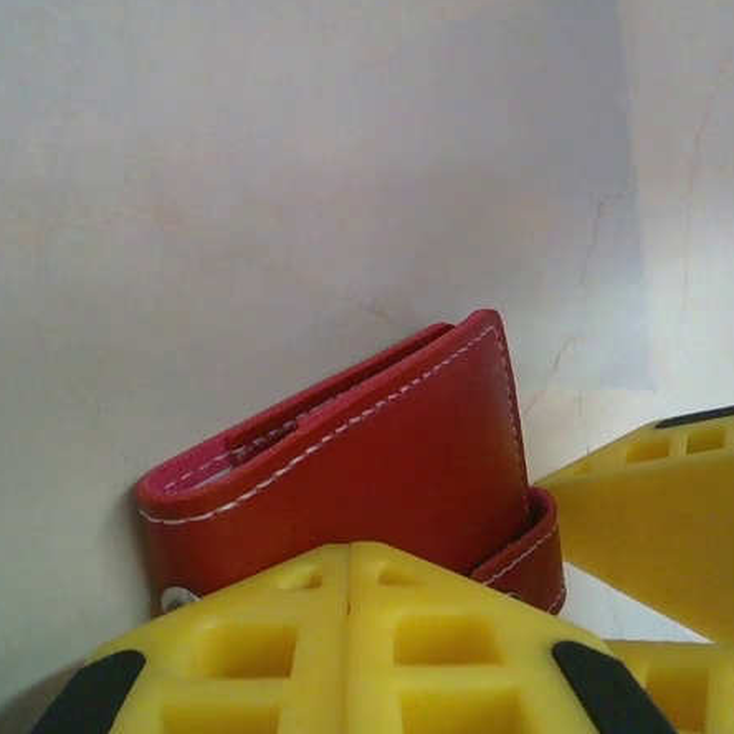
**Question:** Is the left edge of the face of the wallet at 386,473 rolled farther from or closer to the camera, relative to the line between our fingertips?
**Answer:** closer

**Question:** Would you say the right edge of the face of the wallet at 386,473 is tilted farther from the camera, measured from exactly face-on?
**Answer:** yes

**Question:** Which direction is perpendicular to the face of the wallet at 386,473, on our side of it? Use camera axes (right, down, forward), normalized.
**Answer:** [0.72, 0.03, -0.69]

